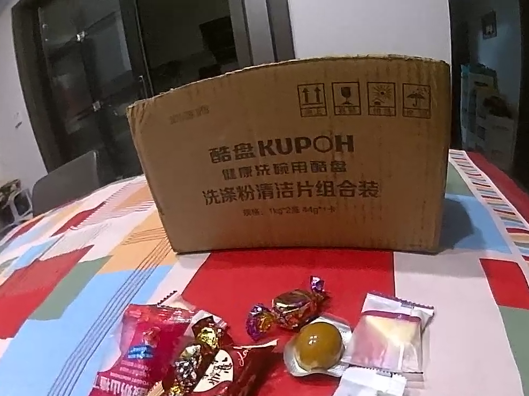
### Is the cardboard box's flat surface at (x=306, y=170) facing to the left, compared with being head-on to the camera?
yes

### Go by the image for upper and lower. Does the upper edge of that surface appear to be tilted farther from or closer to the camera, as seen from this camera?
closer

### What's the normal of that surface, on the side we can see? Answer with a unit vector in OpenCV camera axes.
[-0.29, 0.42, -0.86]

